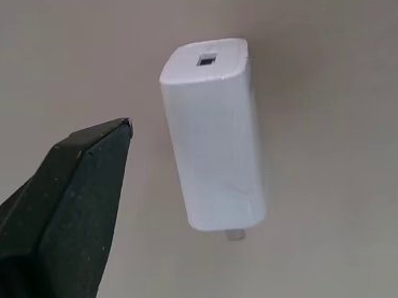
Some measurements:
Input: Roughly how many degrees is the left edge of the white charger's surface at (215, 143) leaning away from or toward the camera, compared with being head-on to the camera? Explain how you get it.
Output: Normal (right, down, forward): (-0.04, 0.46, -0.89)
Result: 0°
